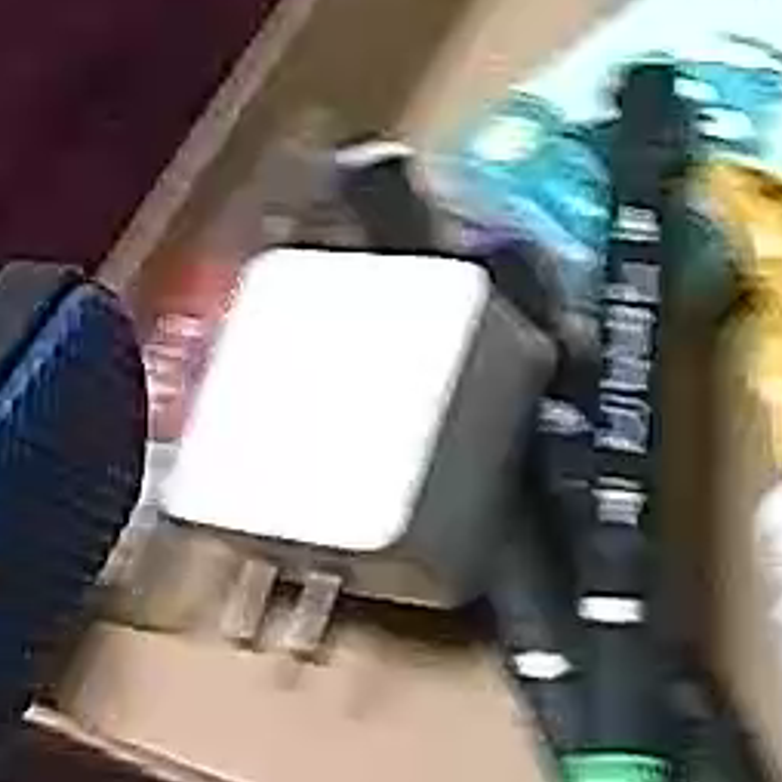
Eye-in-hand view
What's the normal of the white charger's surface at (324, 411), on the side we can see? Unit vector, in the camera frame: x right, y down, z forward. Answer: [-0.48, -0.46, -0.75]
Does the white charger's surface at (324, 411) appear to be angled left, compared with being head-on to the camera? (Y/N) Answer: Y
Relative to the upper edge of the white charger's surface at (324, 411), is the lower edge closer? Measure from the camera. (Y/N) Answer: Y
